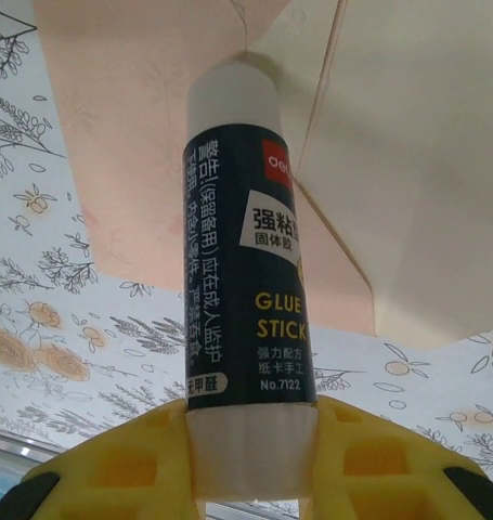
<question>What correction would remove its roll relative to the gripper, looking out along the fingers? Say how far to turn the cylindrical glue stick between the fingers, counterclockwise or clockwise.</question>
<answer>turn it 6 degrees clockwise</answer>
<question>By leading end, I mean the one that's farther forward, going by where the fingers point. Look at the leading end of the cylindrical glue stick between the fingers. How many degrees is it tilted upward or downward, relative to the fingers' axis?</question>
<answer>47 degrees upward</answer>
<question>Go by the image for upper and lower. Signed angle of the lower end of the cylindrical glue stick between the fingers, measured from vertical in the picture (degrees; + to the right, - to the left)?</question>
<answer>5</answer>
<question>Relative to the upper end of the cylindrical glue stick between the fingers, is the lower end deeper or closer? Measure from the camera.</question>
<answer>closer</answer>
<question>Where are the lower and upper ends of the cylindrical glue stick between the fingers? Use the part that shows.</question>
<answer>(x=265, y=500) and (x=224, y=61)</answer>
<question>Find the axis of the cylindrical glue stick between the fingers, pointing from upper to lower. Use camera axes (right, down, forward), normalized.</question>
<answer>[0.09, 0.95, -0.31]</answer>
